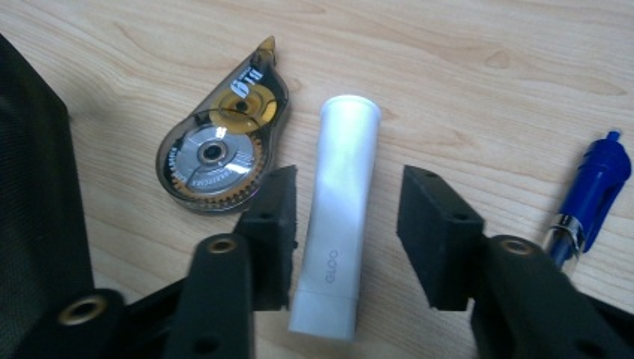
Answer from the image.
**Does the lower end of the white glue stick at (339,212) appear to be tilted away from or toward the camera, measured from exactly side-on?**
Toward.

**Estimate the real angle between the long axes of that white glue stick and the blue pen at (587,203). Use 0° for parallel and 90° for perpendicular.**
31°.

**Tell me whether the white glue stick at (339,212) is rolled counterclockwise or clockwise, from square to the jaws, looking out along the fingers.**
Clockwise.

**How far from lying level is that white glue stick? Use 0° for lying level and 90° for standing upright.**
10°.

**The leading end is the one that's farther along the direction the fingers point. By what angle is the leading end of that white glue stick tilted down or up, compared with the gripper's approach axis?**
54° up.

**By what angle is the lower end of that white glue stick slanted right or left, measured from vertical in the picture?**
7° left.

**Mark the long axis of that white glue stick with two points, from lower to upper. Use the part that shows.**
(324,336) and (353,95)

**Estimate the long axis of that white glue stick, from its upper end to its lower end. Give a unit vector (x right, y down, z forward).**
x=-0.14, y=0.94, z=-0.31

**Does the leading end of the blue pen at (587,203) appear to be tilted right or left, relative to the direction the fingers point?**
Right.

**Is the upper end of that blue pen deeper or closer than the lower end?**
Deeper.

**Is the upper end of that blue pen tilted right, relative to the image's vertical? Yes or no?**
Yes.

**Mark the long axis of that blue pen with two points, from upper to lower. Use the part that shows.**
(622,133) and (555,267)

